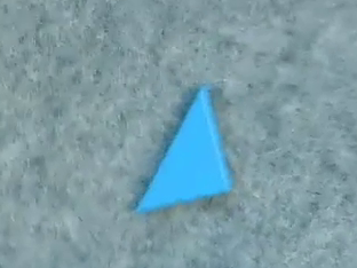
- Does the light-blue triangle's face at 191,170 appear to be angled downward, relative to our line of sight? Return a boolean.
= True
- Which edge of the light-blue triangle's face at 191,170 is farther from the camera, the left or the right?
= Left
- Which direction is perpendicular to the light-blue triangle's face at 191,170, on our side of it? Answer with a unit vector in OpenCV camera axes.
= x=-0.28, y=0.12, z=-0.95
